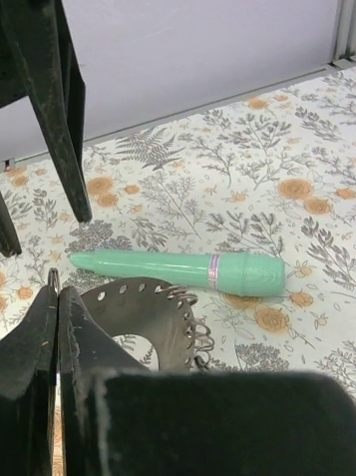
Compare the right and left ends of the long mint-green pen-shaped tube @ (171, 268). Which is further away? the left end
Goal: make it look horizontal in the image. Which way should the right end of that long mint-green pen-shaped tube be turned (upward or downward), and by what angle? turn it upward by 6 degrees
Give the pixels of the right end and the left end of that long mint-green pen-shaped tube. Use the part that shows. (284, 279) and (70, 258)
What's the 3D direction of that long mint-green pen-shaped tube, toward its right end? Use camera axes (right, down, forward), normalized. [0.96, 0.06, -0.28]
